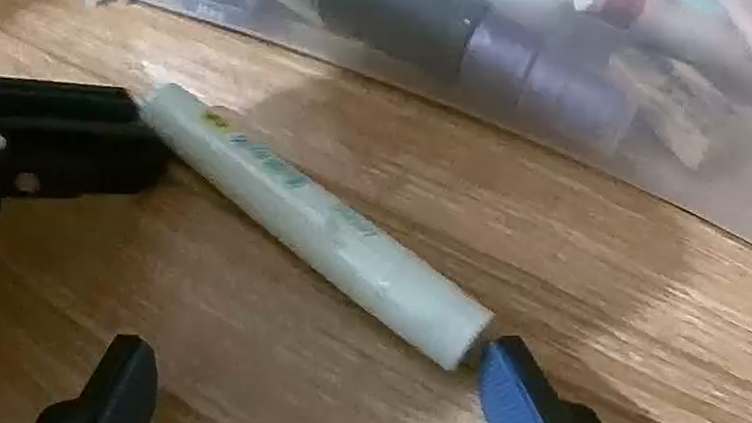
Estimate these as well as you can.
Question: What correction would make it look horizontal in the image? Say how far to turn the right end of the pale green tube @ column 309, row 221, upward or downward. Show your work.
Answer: Ends: right column 474, row 349; left column 144, row 92
Result: turn it up by 38°

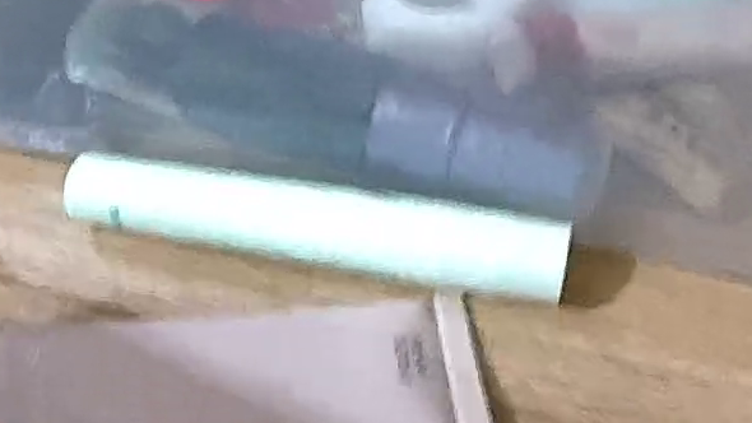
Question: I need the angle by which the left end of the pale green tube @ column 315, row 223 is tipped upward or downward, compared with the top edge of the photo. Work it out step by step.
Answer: Ends: left column 66, row 179; right column 565, row 269
Result: up by 10°

